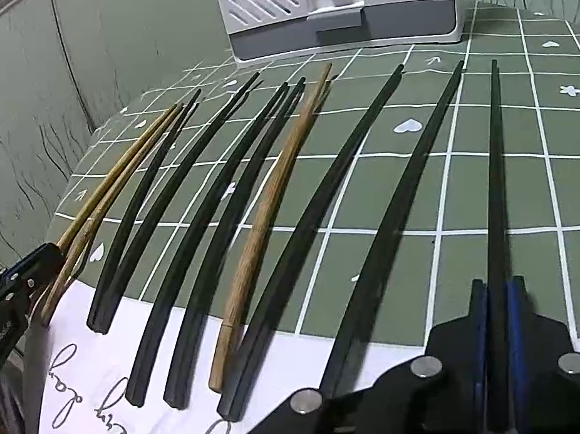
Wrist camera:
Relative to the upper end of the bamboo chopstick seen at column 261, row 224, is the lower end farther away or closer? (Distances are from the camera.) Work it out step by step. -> Ends: lower column 218, row 392; upper column 332, row 65
Axis, upper to lower (right, down, forward): [-0.24, 0.72, -0.65]
Result: closer
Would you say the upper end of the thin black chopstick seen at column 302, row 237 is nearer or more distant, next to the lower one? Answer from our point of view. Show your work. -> Ends: upper column 403, row 65; lower column 228, row 419
Axis, lower to upper (right, down, forward): [0.43, -0.72, 0.54]
Result: more distant
